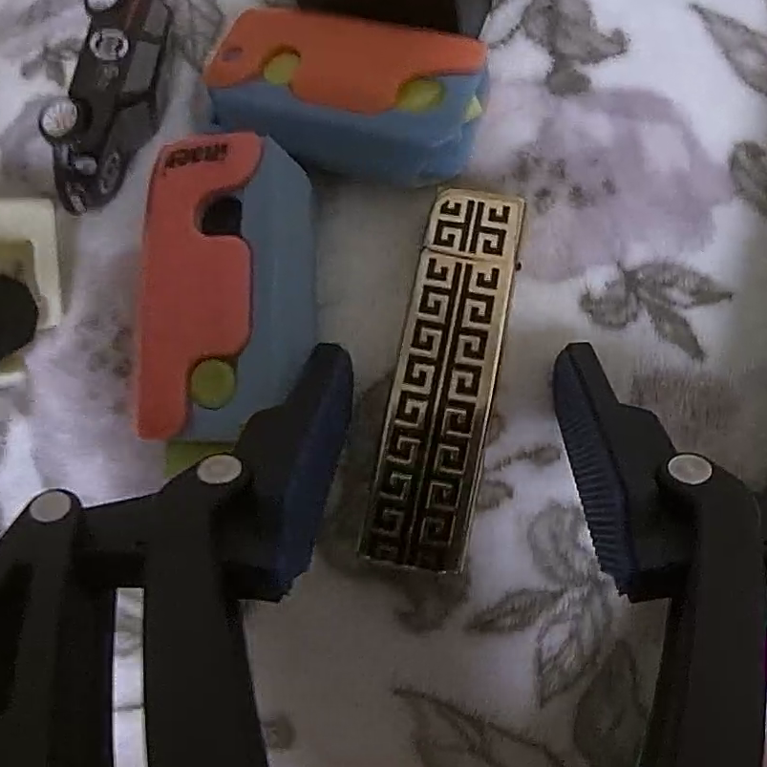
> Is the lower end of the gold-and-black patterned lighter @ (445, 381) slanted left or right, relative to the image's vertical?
Left
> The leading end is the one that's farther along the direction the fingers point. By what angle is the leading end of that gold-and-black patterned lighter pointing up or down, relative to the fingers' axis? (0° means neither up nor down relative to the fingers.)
52° up
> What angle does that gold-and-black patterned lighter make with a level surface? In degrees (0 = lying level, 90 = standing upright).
1°
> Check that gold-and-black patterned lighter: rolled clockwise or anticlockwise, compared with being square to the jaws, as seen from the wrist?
Clockwise
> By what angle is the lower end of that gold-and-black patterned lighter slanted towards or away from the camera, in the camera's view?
6° towards the camera
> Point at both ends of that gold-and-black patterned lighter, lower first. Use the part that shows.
(408, 570) and (480, 190)
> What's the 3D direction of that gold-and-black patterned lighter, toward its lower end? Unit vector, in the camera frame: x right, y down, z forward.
(-0.21, 0.98, -0.07)
